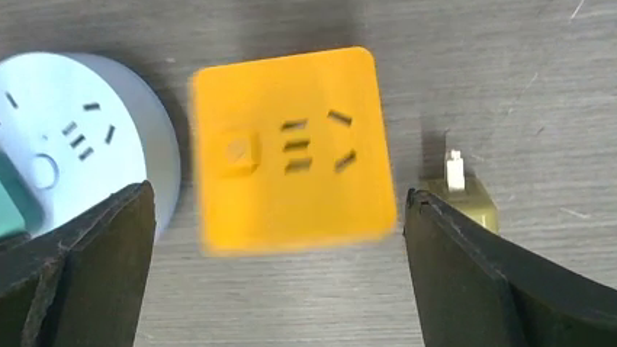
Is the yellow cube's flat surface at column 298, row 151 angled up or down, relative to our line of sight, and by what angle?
0°

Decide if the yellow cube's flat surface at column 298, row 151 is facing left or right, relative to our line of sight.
left

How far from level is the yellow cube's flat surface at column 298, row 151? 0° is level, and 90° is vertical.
14°

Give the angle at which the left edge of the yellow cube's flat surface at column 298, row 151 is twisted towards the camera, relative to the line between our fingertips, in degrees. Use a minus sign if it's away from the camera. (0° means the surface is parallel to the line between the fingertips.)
-11

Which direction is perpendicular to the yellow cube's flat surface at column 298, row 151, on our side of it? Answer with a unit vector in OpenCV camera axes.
[-0.16, 0.03, -0.99]

